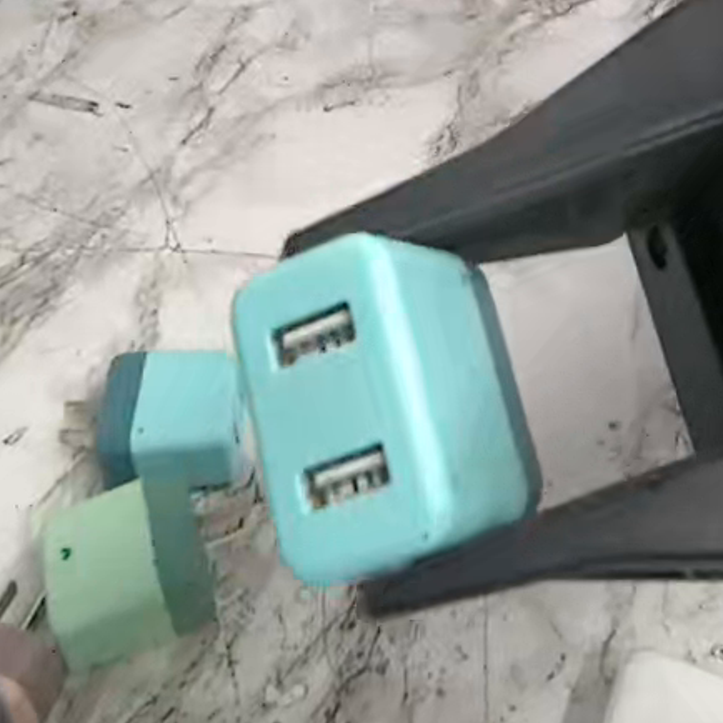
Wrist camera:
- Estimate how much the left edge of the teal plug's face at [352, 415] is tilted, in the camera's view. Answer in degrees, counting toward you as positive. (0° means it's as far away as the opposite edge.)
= -24
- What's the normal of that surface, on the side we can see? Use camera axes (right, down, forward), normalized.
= x=-0.40, y=-0.03, z=-0.91
